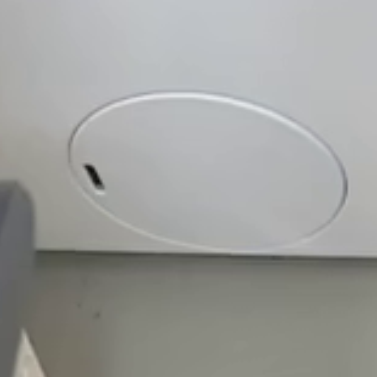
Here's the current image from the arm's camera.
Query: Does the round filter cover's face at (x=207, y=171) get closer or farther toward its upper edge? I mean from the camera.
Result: Closer.
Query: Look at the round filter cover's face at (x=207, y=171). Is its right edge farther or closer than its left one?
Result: Closer.
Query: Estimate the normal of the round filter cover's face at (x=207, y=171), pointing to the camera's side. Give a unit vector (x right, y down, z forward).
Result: x=-0.15, y=0.83, z=-0.54
